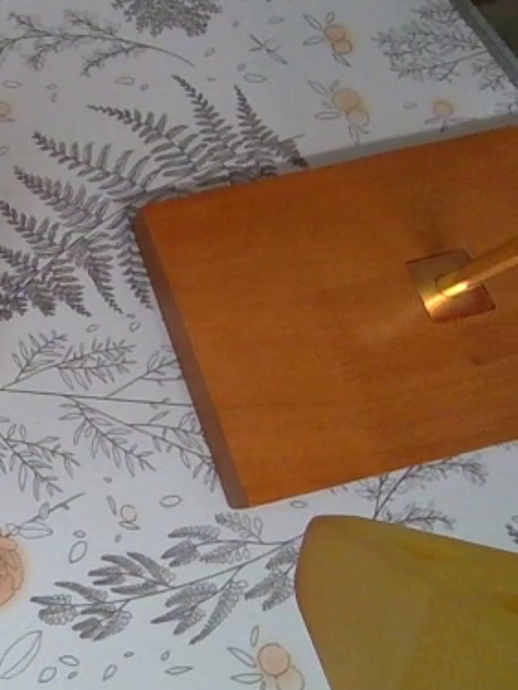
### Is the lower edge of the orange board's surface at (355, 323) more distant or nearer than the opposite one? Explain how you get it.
Normal (right, down, forward): [0.38, -0.27, -0.89]
Result: Nearer.

